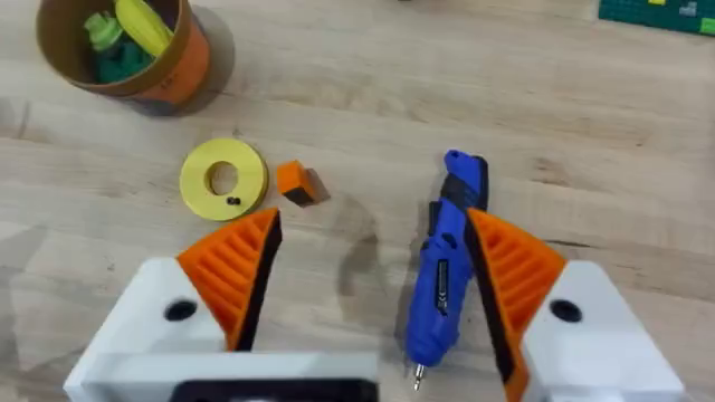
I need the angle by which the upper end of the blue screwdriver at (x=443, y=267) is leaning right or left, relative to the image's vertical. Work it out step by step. Ends: upper (x=467, y=152); lower (x=418, y=391)
Result: Right by 12°.
